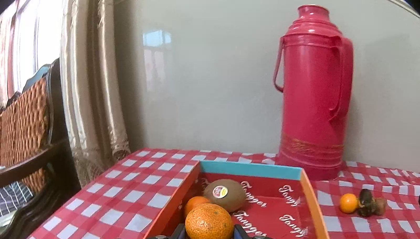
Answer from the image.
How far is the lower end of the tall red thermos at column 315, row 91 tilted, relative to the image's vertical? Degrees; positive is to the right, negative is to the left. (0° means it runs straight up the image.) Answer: 0
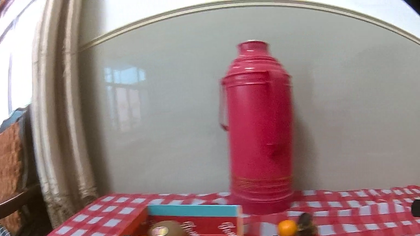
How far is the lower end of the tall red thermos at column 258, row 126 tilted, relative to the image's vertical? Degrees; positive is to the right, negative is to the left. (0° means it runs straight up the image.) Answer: 2
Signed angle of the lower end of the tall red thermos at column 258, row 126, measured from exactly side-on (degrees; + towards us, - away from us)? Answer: -4
